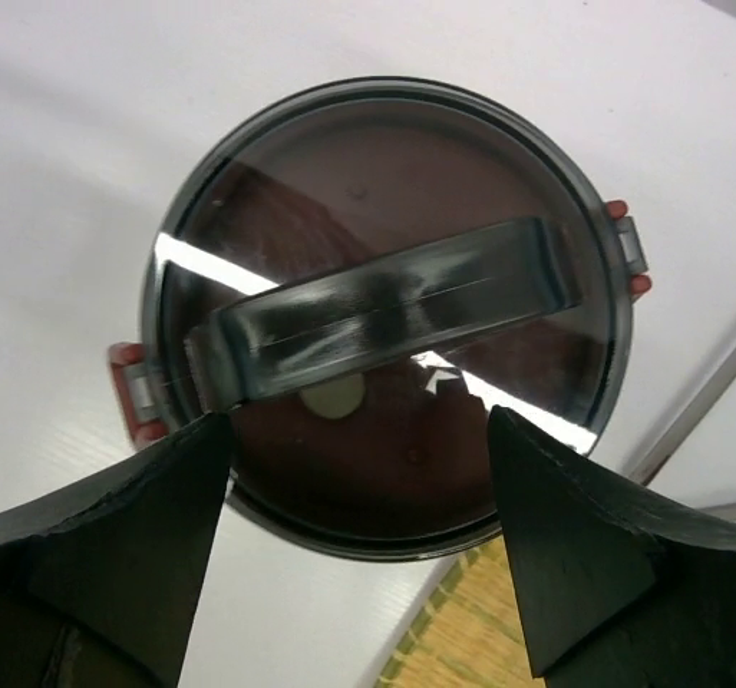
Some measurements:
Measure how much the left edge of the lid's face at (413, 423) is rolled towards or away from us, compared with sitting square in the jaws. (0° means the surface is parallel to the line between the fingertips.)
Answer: towards by 1 degree
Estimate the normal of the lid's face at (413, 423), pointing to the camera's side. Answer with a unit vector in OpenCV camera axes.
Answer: x=0.00, y=0.03, z=-1.00
